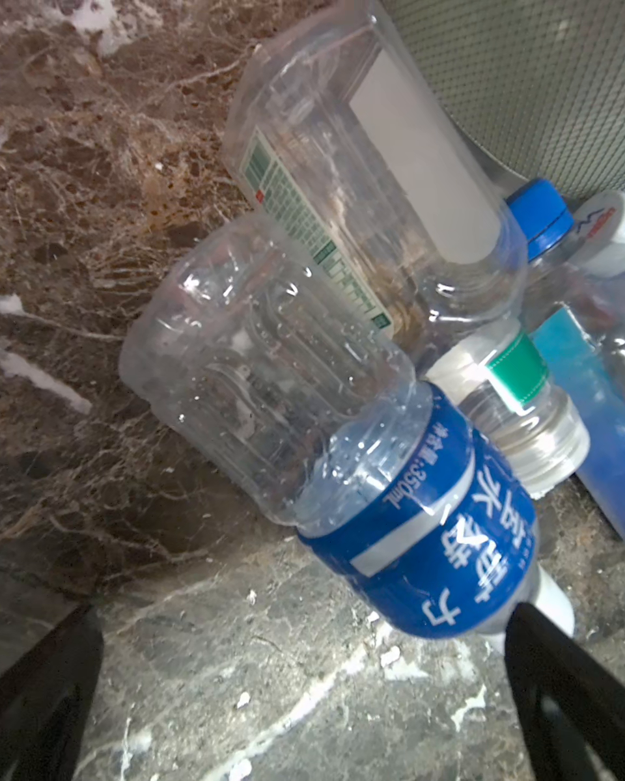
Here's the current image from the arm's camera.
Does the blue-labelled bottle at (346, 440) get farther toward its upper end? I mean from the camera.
no
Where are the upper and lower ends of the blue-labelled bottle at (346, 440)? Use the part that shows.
(177, 263) and (551, 653)
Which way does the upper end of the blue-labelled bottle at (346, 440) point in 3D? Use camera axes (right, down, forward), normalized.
(-0.71, -0.70, -0.10)
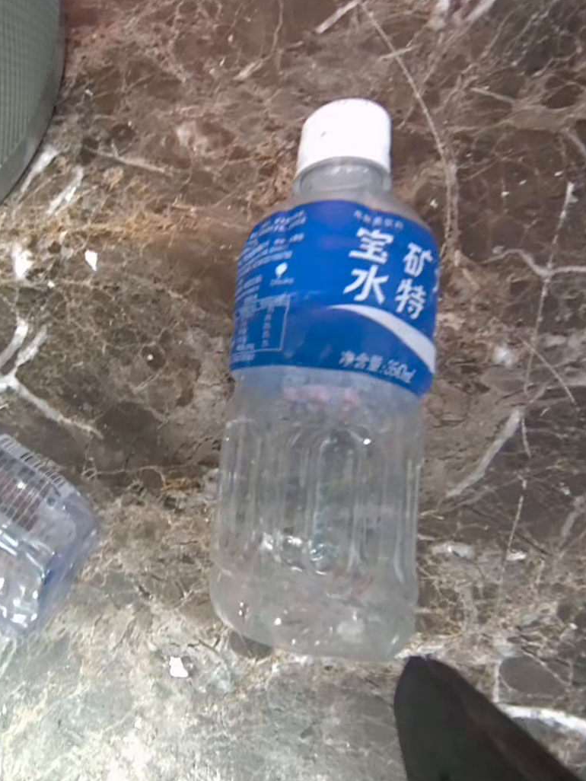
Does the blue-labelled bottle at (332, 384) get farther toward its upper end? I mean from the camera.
yes
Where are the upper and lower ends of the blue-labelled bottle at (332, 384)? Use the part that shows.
(356, 97) and (310, 658)
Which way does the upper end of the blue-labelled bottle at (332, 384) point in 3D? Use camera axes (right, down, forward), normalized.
(0.09, -0.98, 0.17)
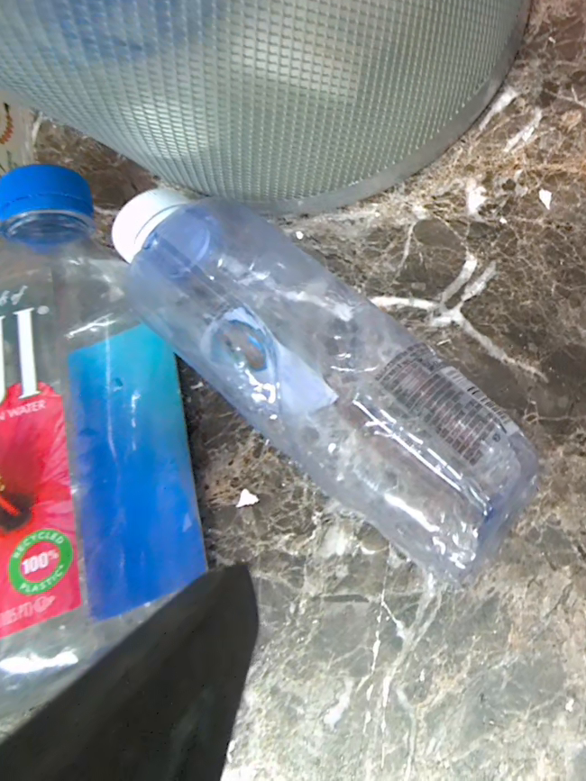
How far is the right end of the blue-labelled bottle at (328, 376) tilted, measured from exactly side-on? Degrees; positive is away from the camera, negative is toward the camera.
-29
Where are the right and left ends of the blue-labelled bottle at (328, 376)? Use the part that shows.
(506, 534) and (129, 201)
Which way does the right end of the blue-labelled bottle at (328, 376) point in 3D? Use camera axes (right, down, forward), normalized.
(0.66, 0.60, -0.45)
